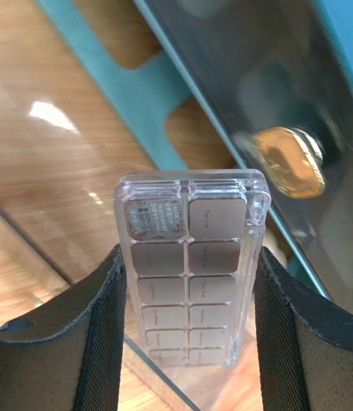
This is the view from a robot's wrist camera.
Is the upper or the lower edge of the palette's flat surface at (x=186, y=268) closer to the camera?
Upper.

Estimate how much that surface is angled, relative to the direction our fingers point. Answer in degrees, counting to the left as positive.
-4

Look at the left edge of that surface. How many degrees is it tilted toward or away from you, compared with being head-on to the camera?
3° toward.

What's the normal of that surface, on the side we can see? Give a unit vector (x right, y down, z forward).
x=0.01, y=0.61, z=-0.79

